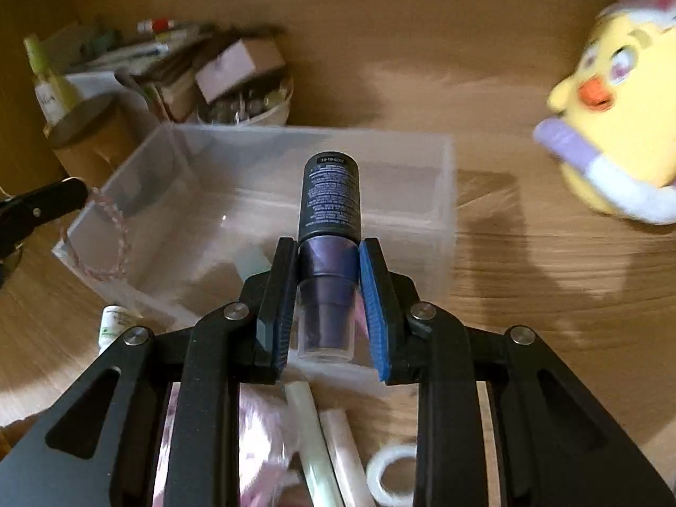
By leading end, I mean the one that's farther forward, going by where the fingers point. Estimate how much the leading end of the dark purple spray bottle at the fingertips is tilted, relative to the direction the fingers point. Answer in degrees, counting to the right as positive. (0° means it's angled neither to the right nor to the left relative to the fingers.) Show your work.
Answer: Ends: upper [331, 151]; lower [326, 361]
Axis, lower to upper (right, down, forward): (0.01, -0.90, 0.43)
Fingers: (-0.04, -0.49, 0.87)
Result: 2
